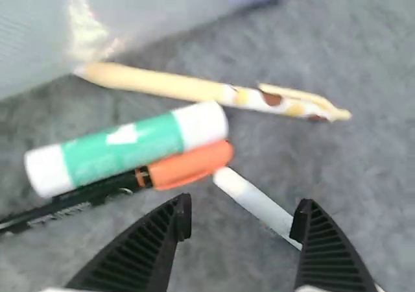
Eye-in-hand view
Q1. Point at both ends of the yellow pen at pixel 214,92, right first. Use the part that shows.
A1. 351,112 and 74,71

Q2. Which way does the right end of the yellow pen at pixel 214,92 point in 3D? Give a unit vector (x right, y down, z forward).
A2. (0.96, 0.09, 0.25)

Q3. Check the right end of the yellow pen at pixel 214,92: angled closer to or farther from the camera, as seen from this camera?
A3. Farther.

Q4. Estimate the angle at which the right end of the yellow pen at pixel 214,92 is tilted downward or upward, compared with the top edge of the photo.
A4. Down by 9°.

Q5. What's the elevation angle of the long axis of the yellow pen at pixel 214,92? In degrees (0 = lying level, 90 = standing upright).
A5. 2°.

